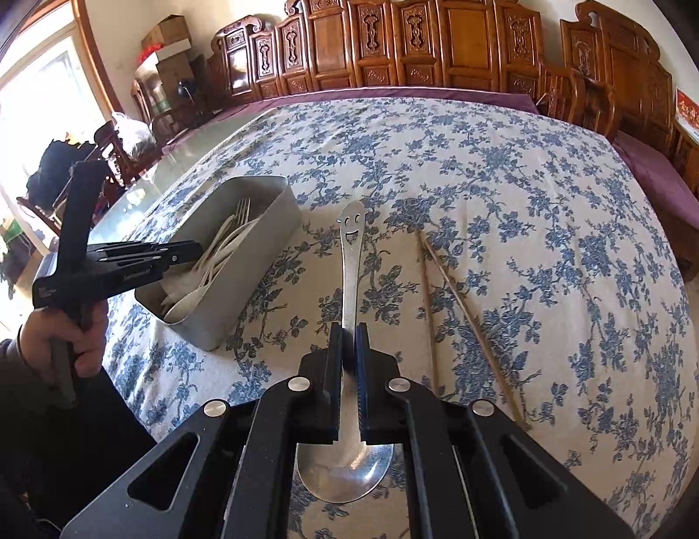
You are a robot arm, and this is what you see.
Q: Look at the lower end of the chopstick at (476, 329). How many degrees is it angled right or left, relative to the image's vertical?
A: Right by 28 deg
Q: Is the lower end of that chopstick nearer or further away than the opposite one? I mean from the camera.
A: Nearer
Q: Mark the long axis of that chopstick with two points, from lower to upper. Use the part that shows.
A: (524, 430) and (418, 231)
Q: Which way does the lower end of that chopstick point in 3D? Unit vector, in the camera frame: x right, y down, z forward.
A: (0.26, 0.73, -0.63)
